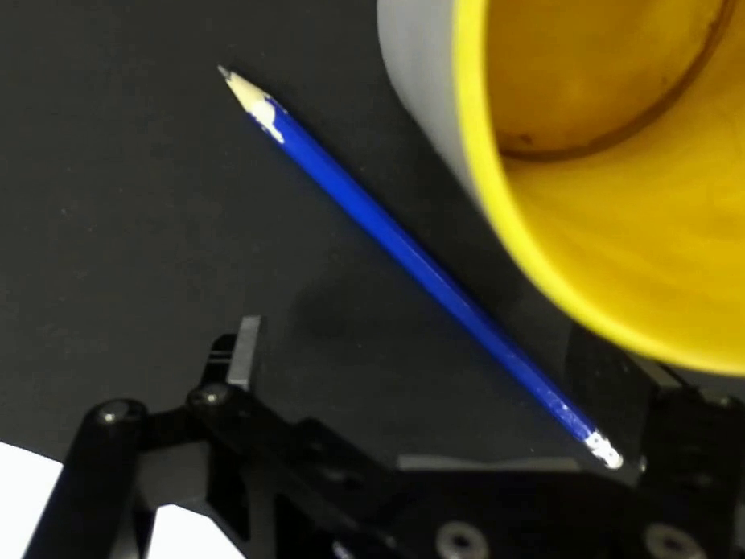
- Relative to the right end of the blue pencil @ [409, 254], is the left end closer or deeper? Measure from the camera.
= closer
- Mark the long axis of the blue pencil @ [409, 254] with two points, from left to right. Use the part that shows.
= [219, 66] and [621, 466]
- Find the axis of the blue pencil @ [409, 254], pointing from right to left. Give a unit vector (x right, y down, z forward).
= x=-0.67, y=-0.64, z=-0.38
